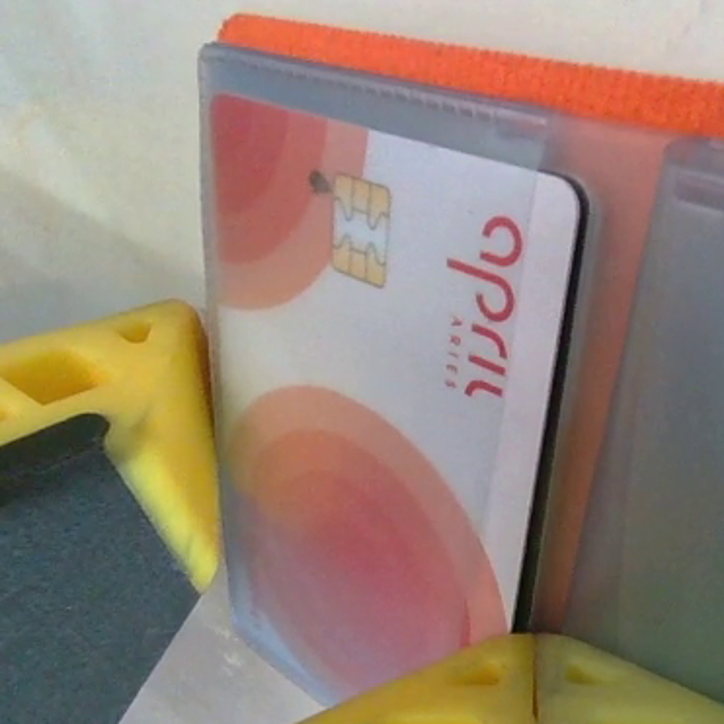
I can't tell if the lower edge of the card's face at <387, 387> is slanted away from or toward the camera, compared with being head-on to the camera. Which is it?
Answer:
Away from the camera.
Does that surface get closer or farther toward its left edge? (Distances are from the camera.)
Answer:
Farther.
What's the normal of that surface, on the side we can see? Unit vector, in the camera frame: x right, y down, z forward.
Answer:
(-0.70, 0.26, -0.67)
